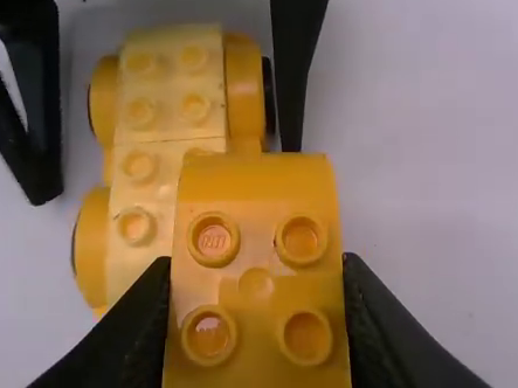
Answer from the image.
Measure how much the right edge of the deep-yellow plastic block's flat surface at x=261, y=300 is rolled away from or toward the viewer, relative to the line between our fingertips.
Toward by 1°.

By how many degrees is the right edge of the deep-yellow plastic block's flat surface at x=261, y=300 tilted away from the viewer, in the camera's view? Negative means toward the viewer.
0

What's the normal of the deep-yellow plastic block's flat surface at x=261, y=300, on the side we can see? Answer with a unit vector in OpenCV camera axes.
(-0.01, -0.20, -0.98)

